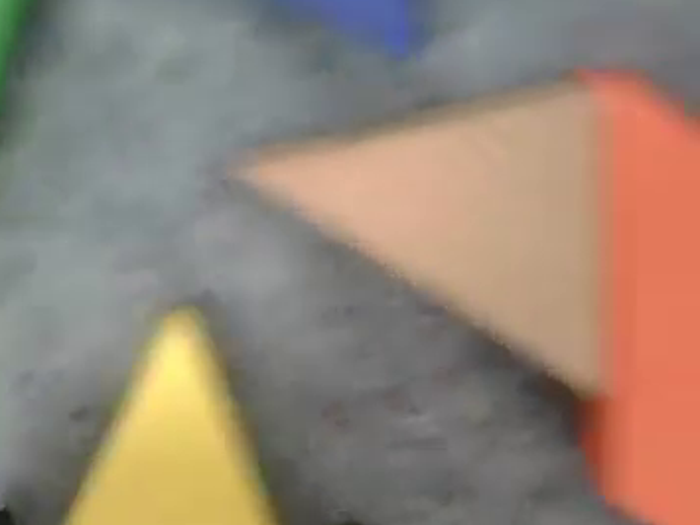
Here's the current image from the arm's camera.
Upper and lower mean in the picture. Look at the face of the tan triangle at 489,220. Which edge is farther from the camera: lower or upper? Lower
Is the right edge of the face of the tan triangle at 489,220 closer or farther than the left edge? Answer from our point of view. Farther
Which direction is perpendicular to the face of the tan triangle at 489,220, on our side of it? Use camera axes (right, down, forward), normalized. [0.22, 0.28, -0.93]
